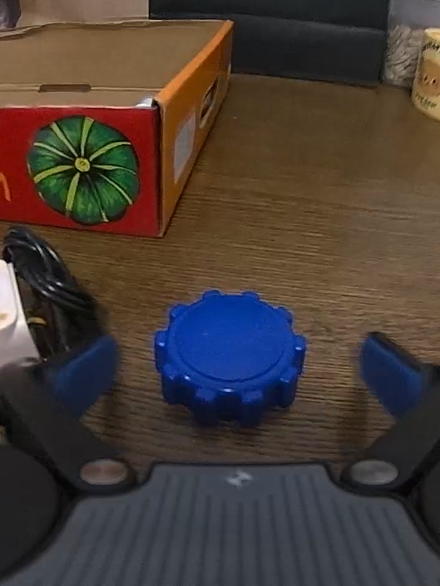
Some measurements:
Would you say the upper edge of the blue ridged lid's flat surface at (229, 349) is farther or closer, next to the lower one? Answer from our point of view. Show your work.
Normal (right, down, forward): [0.03, -0.69, -0.72]
Result: Farther.
